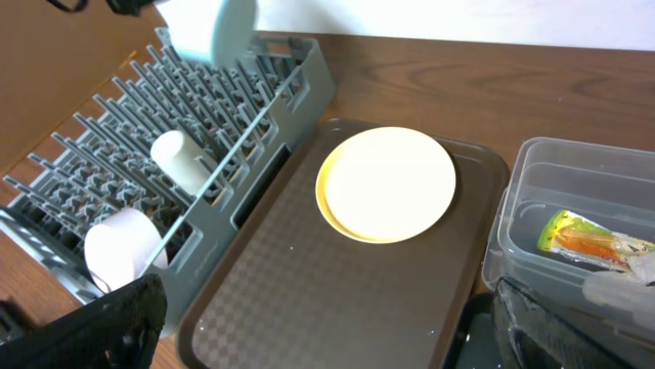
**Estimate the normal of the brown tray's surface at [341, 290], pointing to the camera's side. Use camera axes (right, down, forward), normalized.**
[-0.26, -0.55, -0.79]

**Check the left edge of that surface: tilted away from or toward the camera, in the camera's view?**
Away

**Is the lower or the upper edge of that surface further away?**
Upper

